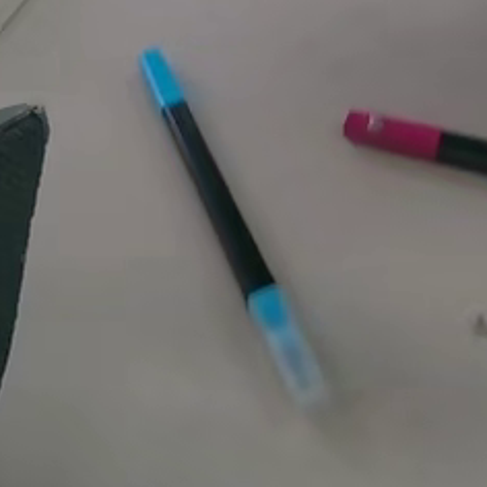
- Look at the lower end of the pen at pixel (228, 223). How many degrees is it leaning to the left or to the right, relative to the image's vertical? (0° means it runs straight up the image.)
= right by 26°
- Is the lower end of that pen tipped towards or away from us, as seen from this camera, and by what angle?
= towards by 37°
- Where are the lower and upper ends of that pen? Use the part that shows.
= (315, 404) and (145, 51)
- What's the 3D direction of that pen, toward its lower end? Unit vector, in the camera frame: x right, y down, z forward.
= (0.37, 0.75, -0.54)
